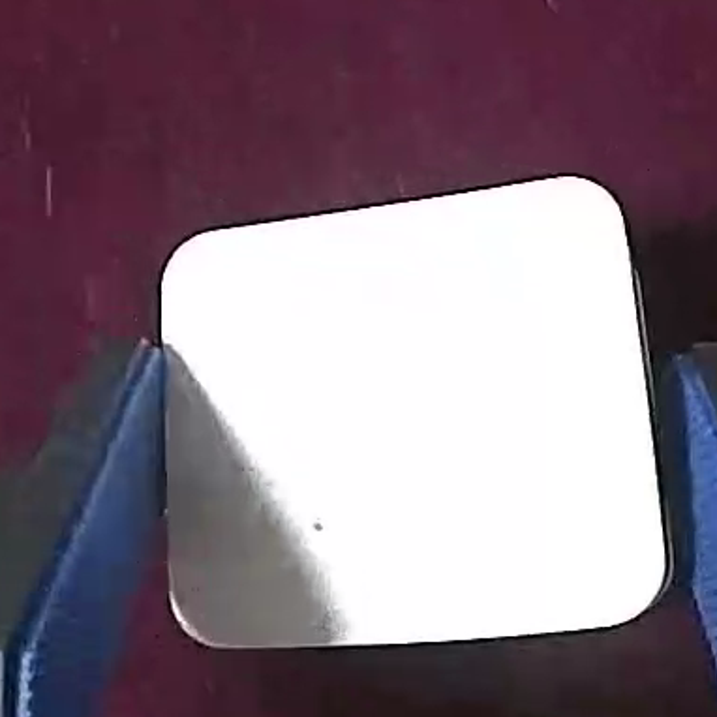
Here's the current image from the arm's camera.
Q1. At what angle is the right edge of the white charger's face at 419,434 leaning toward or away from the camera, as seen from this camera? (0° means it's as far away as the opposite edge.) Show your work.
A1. Normal (right, down, forward): x=-0.27, y=-0.10, z=-0.96
Result: toward by 13°

